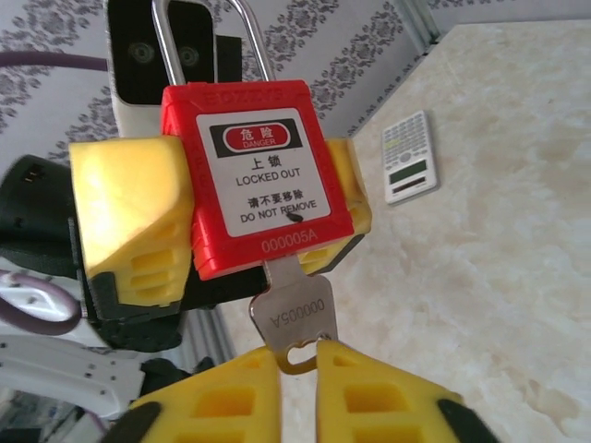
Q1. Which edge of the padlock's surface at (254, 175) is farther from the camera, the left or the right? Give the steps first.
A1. Normal (right, down, forward): (0.36, -0.23, -0.90)
Result: The right edge.

